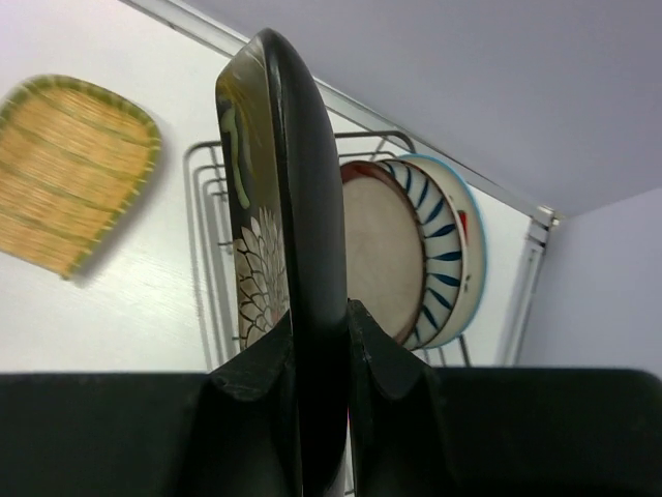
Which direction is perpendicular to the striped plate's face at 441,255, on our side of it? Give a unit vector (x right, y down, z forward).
(-0.84, 0.05, -0.55)

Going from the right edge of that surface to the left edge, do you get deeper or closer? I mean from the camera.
deeper

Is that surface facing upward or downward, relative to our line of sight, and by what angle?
downward by 5°

